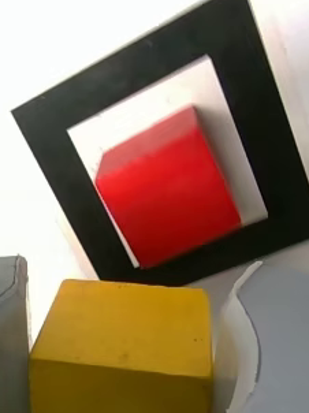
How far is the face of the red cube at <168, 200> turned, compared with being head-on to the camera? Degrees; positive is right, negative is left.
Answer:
1
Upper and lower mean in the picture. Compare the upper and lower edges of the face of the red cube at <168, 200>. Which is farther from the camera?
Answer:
Lower.
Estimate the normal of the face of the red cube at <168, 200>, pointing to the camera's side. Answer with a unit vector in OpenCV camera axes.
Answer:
[0.00, 0.31, -0.95]
